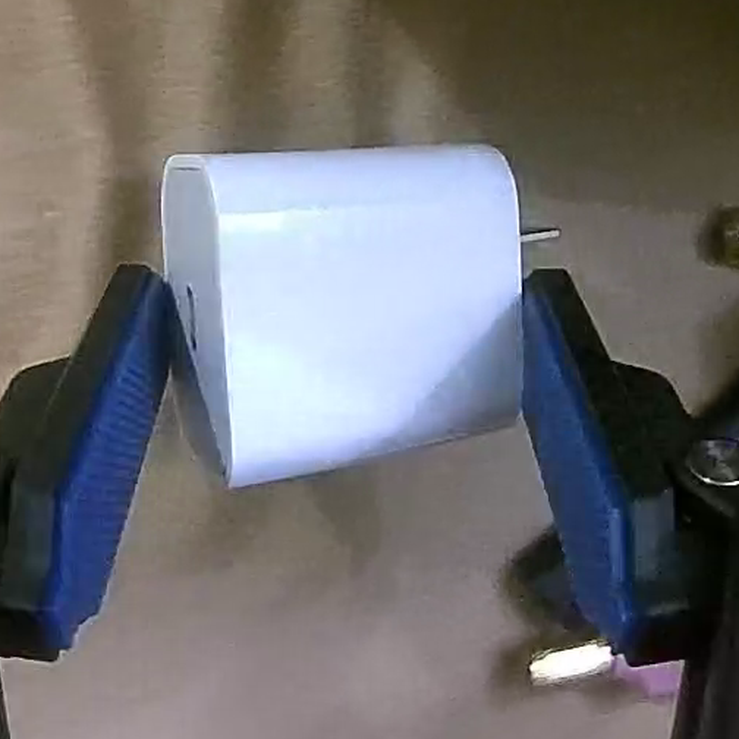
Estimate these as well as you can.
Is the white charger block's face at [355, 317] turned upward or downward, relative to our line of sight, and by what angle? Down by 4 degrees.
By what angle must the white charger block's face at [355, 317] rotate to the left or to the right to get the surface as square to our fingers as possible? Turn it left by 18 degrees.
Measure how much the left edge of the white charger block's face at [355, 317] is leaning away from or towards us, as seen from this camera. Towards by 18 degrees.
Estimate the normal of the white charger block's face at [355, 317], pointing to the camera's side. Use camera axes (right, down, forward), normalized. (0.32, 0.11, -0.94)
